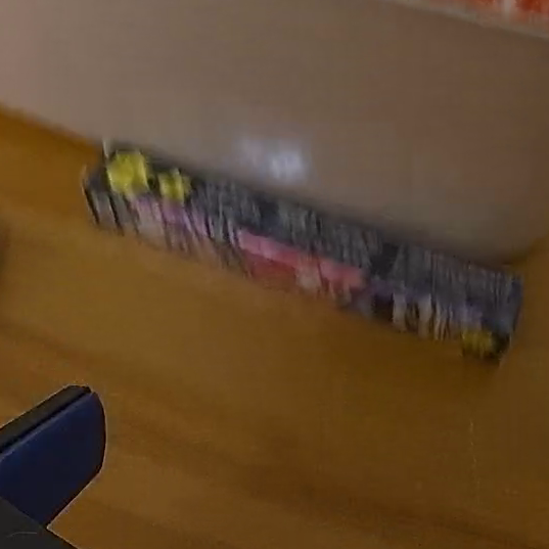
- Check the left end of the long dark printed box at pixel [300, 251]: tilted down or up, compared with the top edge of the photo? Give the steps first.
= Ends: left [86, 172]; right [515, 326]
Result: Up.
